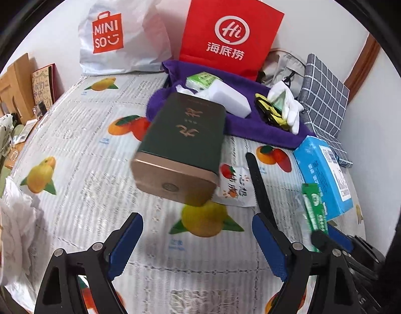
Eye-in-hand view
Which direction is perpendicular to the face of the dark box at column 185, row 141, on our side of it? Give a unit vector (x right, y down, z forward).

[0.23, -0.58, -0.78]

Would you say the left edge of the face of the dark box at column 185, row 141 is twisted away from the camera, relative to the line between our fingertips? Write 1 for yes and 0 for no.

0

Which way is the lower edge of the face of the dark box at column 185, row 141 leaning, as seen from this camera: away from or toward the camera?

Toward the camera.

